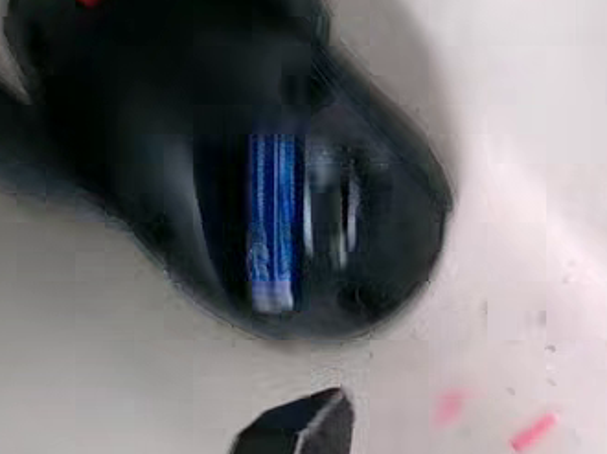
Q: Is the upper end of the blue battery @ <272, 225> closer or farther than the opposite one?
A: Closer.
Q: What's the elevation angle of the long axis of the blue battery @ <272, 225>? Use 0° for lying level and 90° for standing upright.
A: 11°.
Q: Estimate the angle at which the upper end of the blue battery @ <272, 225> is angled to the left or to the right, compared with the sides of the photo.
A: 2° to the right.
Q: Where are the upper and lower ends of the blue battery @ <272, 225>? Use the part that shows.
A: <275, 133> and <270, 313>
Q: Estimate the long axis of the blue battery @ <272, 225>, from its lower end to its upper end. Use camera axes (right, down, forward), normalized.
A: [0.06, -0.97, -0.25]
